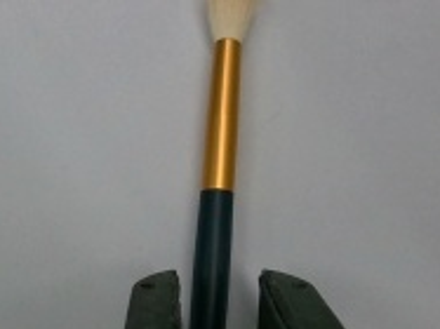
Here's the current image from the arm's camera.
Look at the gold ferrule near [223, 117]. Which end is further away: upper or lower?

upper

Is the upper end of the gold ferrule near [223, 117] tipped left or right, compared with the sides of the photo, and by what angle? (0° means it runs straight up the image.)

4 degrees right

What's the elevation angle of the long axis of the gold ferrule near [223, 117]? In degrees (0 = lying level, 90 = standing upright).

2 degrees

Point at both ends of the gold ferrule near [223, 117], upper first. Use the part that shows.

[228, 38] and [218, 189]

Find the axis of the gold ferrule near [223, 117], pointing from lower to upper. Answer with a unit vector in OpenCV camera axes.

(0.05, -0.94, 0.34)

